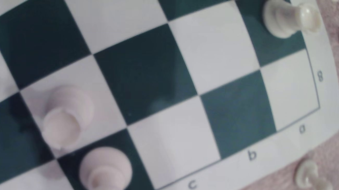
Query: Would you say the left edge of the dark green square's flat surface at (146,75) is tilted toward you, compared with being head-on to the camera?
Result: yes
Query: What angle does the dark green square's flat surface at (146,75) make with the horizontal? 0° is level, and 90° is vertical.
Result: 0°
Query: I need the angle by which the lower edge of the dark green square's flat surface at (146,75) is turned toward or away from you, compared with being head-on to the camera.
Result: 7° away
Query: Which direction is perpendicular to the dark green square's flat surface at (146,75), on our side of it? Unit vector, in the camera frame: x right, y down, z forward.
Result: x=0.22, y=0.19, z=-0.96
